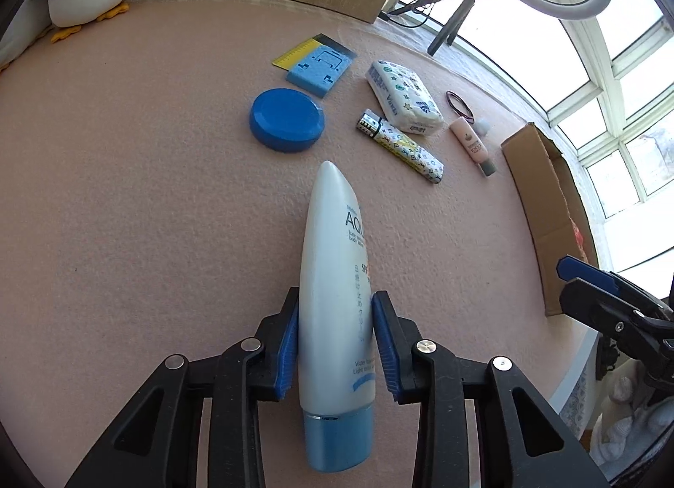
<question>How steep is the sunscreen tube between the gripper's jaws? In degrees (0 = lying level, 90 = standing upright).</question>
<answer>6 degrees</answer>
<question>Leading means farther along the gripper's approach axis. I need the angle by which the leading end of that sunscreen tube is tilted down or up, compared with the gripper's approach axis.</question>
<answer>up by 46 degrees</answer>
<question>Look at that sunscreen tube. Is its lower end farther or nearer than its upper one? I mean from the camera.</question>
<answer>nearer</answer>
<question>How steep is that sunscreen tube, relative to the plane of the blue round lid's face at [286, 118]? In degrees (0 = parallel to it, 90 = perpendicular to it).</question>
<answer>8 degrees</answer>
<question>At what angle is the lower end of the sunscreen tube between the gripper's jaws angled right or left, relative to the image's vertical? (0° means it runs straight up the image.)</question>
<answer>right by 1 degree</answer>
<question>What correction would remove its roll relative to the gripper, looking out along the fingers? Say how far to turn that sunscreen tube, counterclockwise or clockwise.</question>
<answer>turn it clockwise by 2 degrees</answer>
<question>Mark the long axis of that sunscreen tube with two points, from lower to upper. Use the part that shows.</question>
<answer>[339, 472] and [332, 160]</answer>
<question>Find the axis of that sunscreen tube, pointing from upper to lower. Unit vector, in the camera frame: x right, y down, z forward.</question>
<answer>(0.02, 0.91, -0.41)</answer>
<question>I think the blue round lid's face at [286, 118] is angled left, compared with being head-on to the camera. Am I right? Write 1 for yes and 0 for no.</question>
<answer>0</answer>
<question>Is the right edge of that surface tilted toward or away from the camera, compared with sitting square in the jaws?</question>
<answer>away</answer>
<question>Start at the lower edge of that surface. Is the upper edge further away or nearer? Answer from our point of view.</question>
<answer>further away</answer>
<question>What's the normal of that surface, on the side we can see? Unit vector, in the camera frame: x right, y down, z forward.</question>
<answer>(0.38, -0.26, -0.89)</answer>
